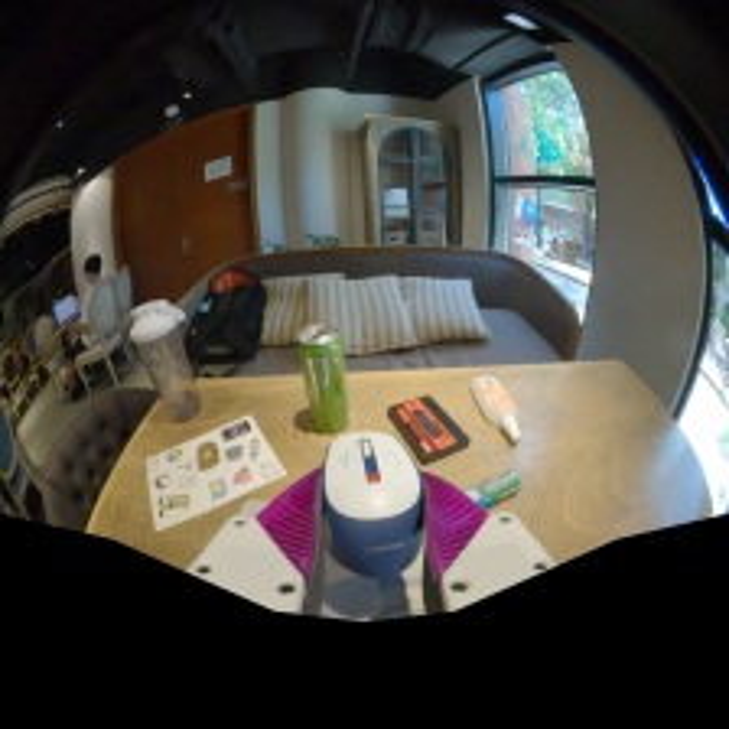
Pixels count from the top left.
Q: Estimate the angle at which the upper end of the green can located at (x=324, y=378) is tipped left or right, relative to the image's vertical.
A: 8 deg left.
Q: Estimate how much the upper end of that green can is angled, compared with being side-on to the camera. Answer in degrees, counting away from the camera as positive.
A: -32
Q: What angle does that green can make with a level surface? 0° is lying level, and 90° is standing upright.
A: 88 deg.
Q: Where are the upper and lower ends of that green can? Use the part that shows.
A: (x=317, y=325) and (x=332, y=431)
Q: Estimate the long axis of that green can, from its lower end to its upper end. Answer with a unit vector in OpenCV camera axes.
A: (-0.05, -0.87, -0.49)
